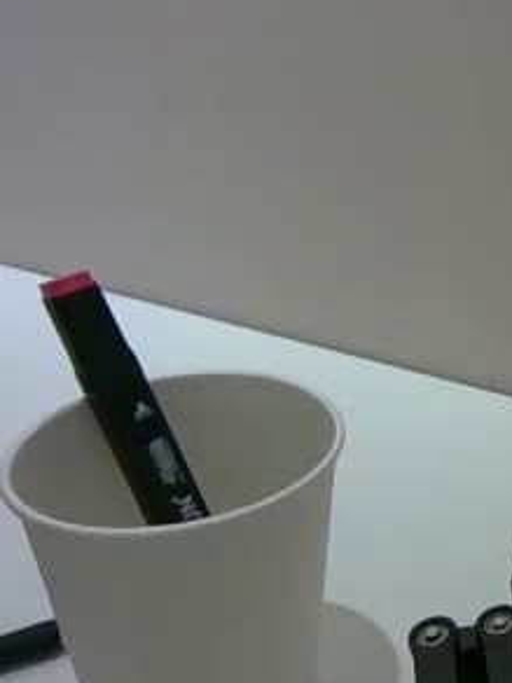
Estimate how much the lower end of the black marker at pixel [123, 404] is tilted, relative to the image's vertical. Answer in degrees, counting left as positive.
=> -25
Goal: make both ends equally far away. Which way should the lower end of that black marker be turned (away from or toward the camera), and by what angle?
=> Turn it toward the camera by 3°
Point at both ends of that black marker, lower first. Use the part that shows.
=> [181, 526] and [64, 277]
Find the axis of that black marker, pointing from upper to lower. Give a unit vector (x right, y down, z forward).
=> [0.38, 0.93, 0.04]
